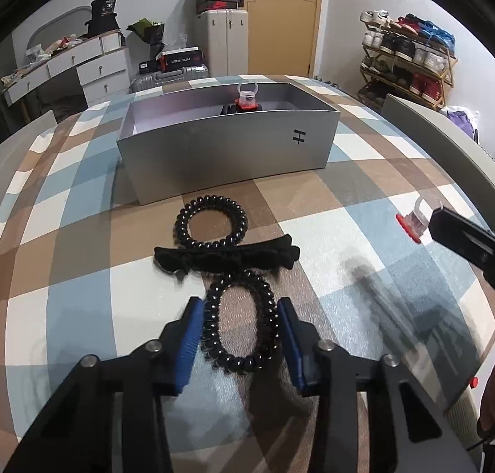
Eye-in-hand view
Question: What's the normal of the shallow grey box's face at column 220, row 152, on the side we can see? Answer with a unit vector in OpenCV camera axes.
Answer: (0.33, 0.76, -0.56)

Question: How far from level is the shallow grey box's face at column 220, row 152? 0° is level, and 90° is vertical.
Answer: 90°

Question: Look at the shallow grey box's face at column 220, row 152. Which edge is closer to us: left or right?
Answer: the left edge

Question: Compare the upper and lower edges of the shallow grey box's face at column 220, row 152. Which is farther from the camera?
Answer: the lower edge

